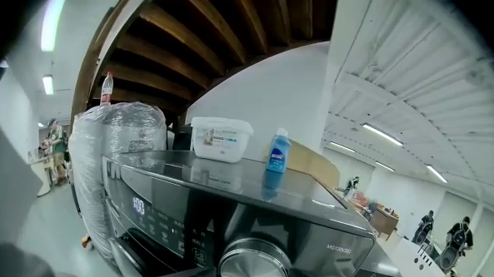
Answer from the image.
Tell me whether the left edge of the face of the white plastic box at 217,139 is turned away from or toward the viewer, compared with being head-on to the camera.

away

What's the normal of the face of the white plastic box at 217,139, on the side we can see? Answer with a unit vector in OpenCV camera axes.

[-0.23, -0.06, -0.97]

